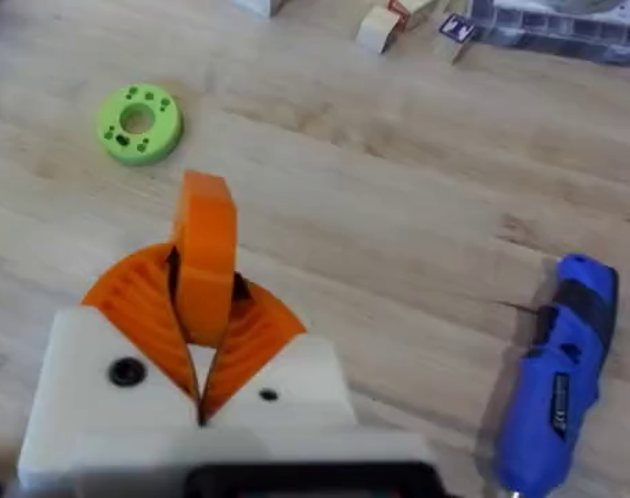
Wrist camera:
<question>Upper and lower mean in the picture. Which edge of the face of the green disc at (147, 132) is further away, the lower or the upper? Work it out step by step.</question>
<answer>Normal (right, down, forward): [0.13, -0.31, -0.94]
Result: the upper edge</answer>
